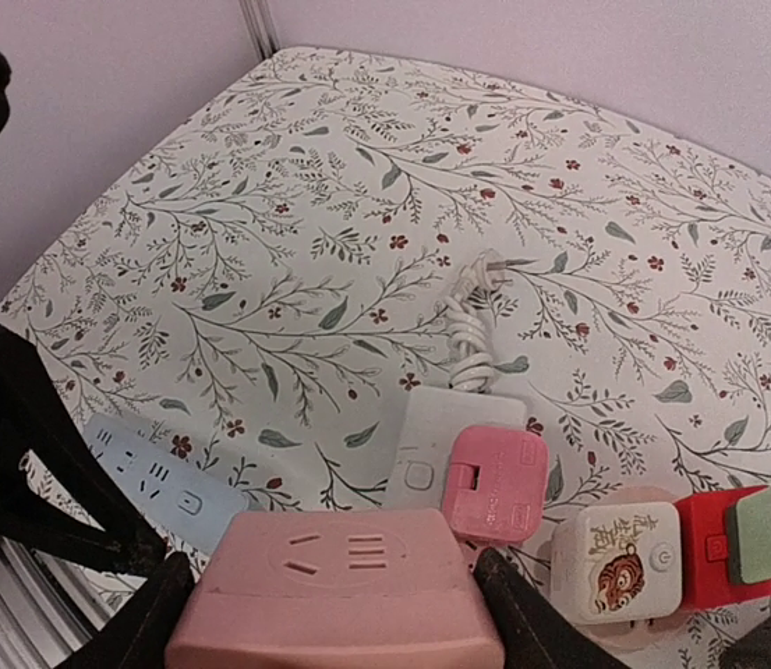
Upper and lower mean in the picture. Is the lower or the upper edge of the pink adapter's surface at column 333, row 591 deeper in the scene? upper
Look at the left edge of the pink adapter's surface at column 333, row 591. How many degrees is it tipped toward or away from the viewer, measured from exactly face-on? away by 1 degree
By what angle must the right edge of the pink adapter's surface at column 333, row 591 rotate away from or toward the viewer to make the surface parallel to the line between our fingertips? 0 degrees
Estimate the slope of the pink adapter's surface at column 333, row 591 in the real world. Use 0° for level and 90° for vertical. 54 degrees
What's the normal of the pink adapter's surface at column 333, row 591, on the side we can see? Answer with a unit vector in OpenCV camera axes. x=-0.01, y=-1.00, z=-0.08
